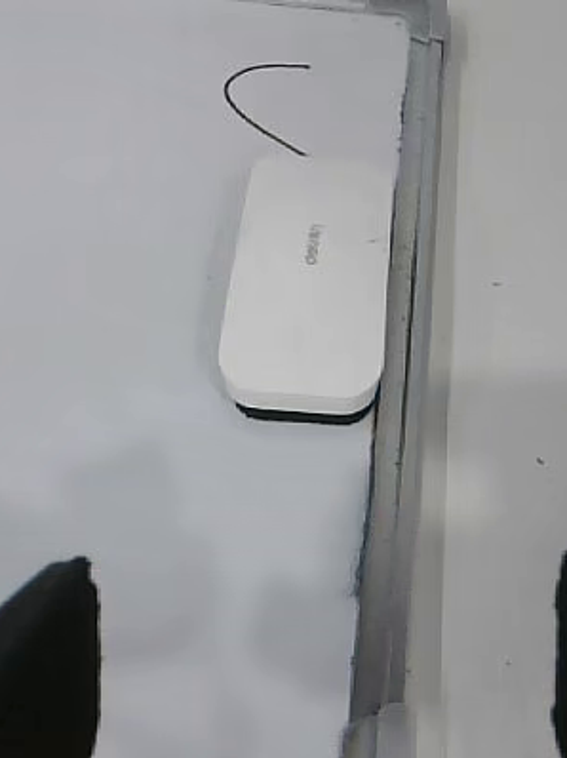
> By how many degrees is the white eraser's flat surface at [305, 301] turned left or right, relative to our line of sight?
3° left
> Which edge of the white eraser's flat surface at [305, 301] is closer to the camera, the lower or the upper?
Lower
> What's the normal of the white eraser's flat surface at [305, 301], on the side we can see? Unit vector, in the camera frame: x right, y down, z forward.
x=-0.05, y=-0.59, z=-0.81
